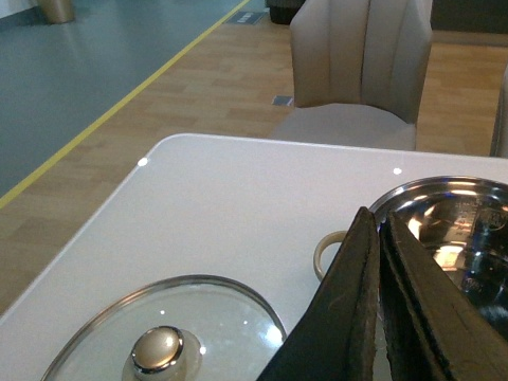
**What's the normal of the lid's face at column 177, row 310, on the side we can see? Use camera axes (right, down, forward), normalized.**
x=-0.12, y=-0.80, z=-0.59

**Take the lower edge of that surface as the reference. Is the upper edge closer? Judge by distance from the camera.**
No

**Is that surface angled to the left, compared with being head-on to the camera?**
Yes

